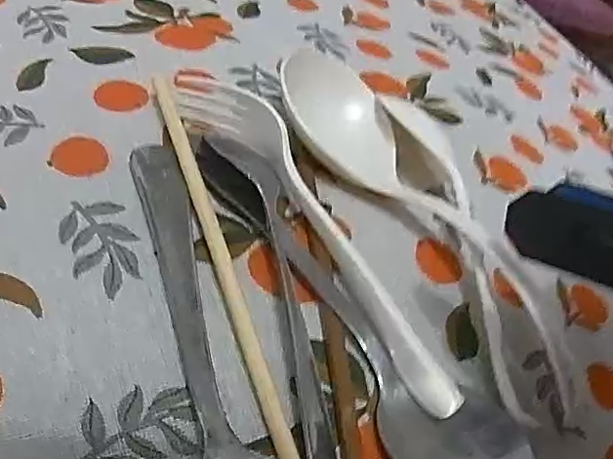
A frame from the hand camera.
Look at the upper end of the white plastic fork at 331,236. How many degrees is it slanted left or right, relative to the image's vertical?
Left by 34 deg
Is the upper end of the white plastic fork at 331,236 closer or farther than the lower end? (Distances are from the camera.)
Farther
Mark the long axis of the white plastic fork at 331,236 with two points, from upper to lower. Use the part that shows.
207,62 and 446,417
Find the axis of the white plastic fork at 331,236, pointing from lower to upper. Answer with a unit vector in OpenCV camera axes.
(-0.47, -0.72, 0.52)
